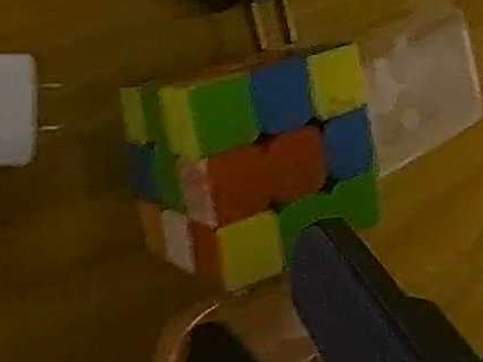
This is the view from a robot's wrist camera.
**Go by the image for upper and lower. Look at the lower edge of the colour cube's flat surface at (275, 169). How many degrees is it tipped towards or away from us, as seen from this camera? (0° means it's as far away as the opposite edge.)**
Away by 7 deg

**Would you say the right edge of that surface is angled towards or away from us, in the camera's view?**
Away

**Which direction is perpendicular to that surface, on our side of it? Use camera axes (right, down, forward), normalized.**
x=0.49, y=0.12, z=-0.86

